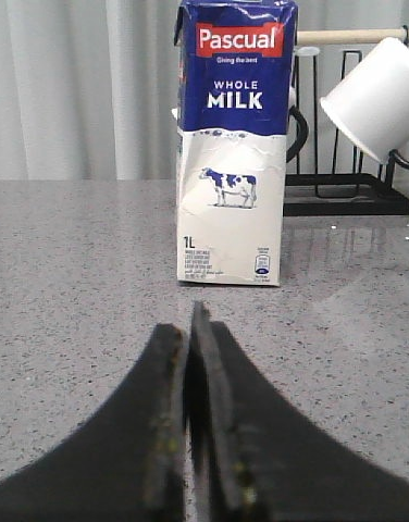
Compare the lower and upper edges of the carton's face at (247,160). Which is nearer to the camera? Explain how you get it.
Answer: Normal (right, down, forward): [-0.11, 0.34, -0.93]
Result: upper
